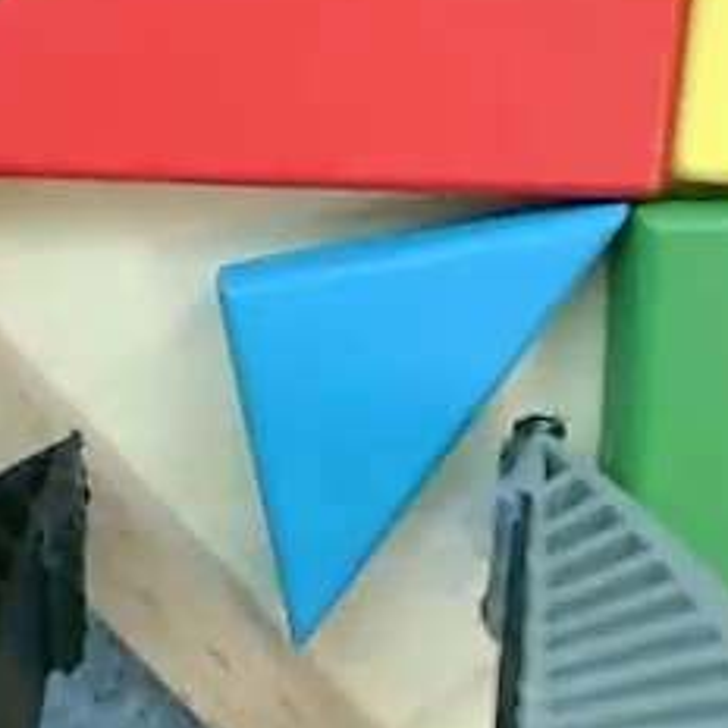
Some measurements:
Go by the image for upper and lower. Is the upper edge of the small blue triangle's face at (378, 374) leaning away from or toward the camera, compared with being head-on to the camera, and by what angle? 17° toward
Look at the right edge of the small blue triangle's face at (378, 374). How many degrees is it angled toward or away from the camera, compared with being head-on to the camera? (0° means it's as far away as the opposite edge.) 6° away
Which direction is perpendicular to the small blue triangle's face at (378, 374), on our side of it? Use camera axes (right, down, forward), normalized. (0.09, 0.29, -0.95)
